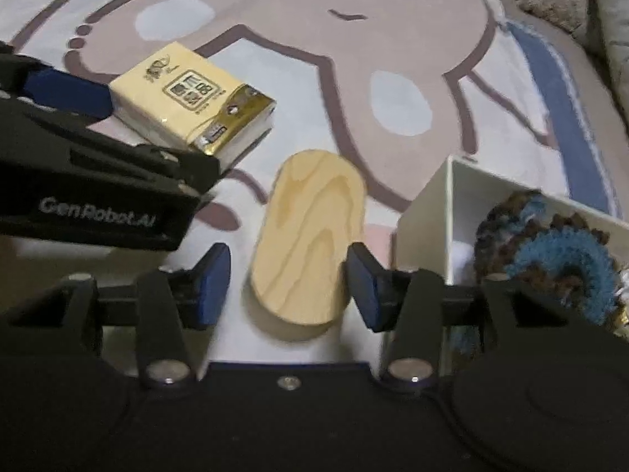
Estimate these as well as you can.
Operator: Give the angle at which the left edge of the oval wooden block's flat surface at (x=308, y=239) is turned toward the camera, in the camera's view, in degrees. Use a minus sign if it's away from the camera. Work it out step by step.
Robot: Normal (right, down, forward): (0.25, -0.49, -0.83)
Result: 16
